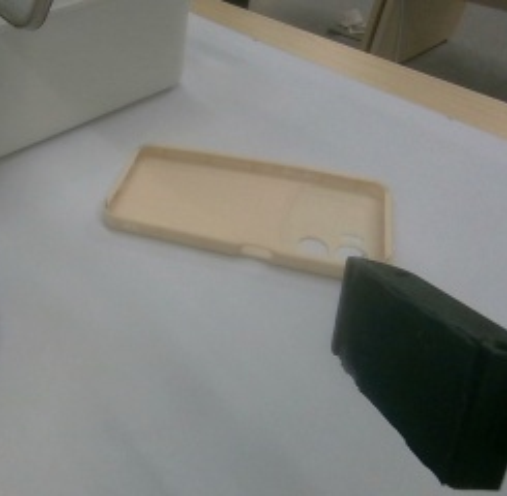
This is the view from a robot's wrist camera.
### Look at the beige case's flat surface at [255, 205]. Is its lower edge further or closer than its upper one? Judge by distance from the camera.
closer

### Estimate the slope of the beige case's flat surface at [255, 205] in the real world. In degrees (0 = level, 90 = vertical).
0°

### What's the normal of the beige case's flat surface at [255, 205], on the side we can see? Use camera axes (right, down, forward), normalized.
(0.14, -0.67, -0.73)

